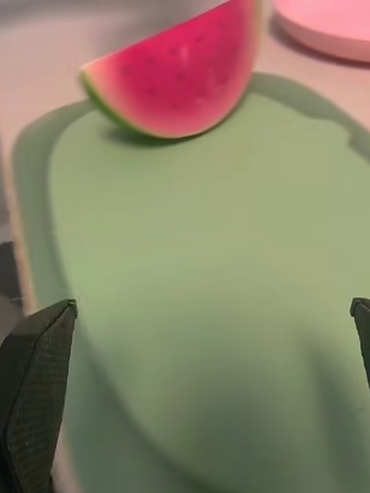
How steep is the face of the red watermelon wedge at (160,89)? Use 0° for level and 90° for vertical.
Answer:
73 deg.
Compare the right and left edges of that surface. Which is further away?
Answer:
Right.
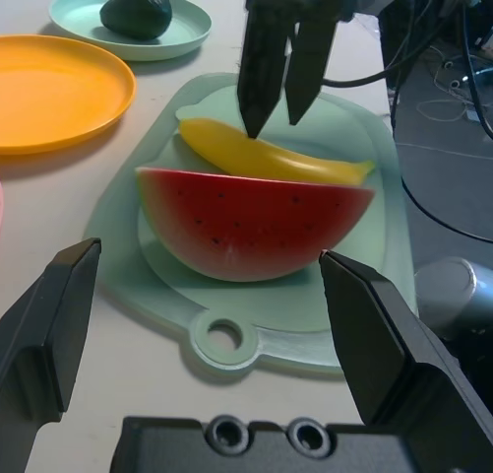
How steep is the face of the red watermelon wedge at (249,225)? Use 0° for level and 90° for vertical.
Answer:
69 deg.
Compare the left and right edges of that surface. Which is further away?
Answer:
Right.
